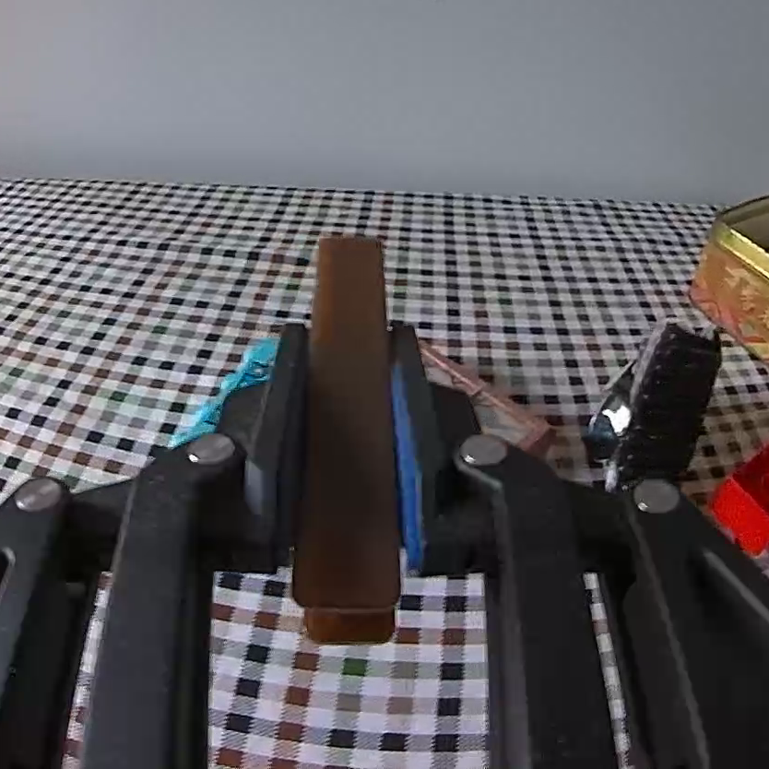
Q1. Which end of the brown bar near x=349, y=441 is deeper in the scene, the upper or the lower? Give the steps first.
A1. Ends: upper x=353, y=237; lower x=345, y=642
Axis, lower to upper (right, down, forward): x=-0.03, y=-0.80, z=0.60
Result: The upper end

